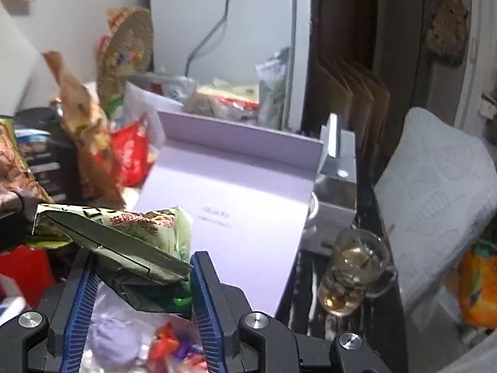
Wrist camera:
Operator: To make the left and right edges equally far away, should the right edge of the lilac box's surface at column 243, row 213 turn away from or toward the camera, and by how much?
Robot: turn it 5 deg away from the camera
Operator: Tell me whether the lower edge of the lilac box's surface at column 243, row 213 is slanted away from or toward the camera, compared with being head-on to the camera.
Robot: toward
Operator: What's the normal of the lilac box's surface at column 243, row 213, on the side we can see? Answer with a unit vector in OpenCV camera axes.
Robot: [-0.08, -0.38, -0.92]
